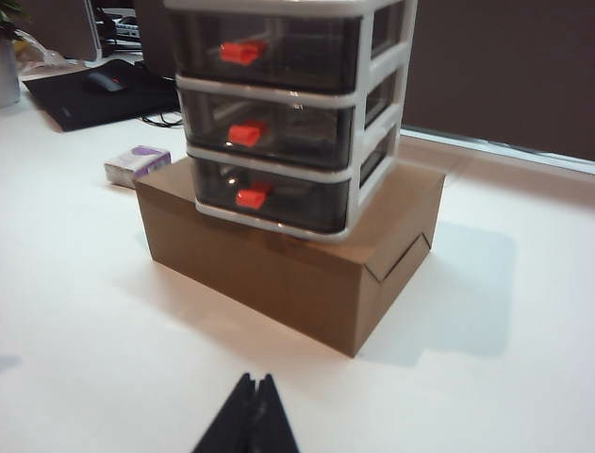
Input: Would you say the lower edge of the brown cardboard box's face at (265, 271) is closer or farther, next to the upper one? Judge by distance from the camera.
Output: farther
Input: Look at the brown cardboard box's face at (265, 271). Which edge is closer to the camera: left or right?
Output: right
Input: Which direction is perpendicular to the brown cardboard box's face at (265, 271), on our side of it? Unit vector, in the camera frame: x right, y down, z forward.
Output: (-0.57, 0.44, -0.69)
